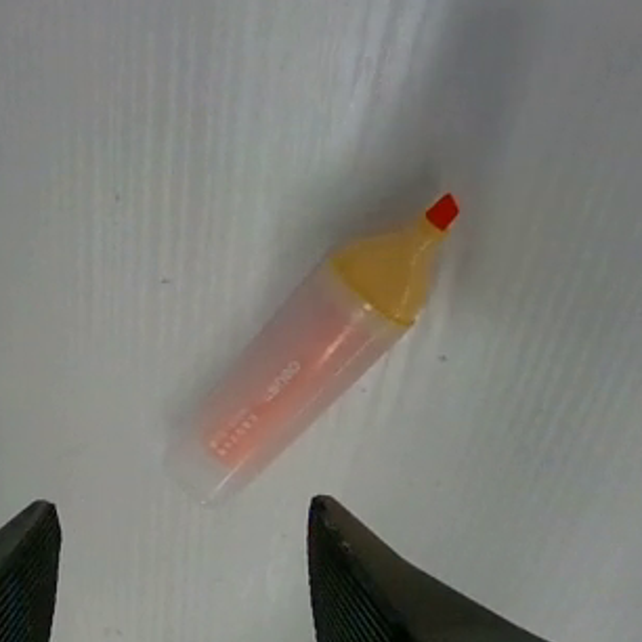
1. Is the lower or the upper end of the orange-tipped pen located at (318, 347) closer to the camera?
Upper
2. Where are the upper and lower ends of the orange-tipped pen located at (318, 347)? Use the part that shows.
(457, 199) and (188, 485)
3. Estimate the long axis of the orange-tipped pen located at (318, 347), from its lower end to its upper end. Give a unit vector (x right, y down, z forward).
(0.60, -0.66, -0.44)
